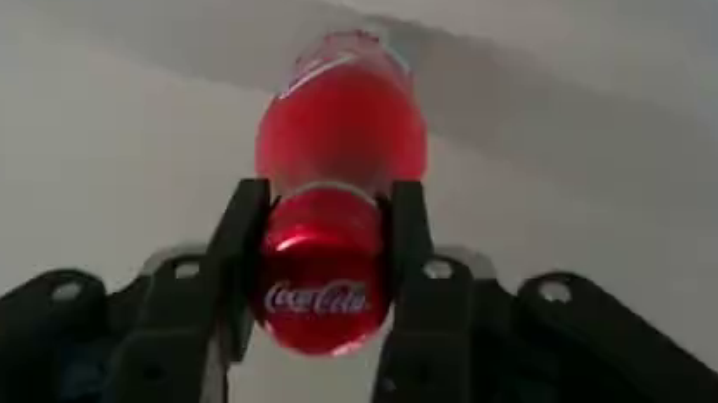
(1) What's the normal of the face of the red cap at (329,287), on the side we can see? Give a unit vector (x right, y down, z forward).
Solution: (-0.03, 0.40, -0.92)
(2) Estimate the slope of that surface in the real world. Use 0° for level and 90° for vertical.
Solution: 7°
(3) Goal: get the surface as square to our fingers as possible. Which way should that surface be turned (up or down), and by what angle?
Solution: turn it down by 1°
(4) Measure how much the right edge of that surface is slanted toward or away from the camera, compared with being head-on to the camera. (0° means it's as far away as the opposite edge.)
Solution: toward by 4°
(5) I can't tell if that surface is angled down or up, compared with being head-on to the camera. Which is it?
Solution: down
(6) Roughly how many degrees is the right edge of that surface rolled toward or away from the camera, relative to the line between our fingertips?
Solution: 0°
